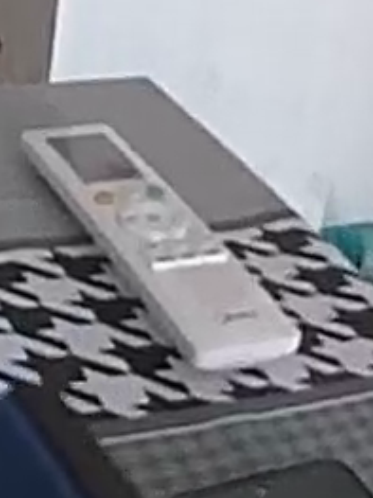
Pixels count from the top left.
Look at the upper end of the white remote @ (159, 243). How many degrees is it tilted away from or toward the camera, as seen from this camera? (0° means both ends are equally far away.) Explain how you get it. Ends: upper (39, 116); lower (274, 373)
Axis, lower to upper (right, down, forward): (-0.50, -0.50, 0.71)
Result: Away by 48°.
